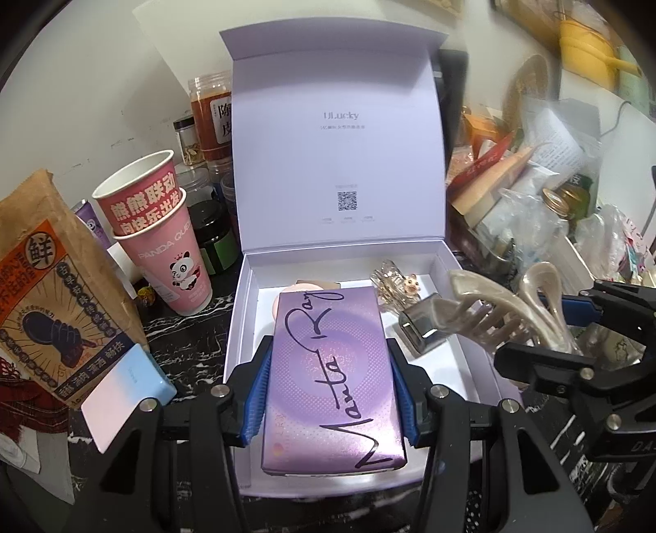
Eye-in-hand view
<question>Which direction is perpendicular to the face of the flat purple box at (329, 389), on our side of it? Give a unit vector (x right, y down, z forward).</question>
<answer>(-0.01, -0.77, -0.64)</answer>
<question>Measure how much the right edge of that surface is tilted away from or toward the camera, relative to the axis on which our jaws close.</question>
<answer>Toward the camera by 2 degrees.</answer>
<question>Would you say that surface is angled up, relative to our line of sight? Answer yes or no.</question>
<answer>Yes.</answer>
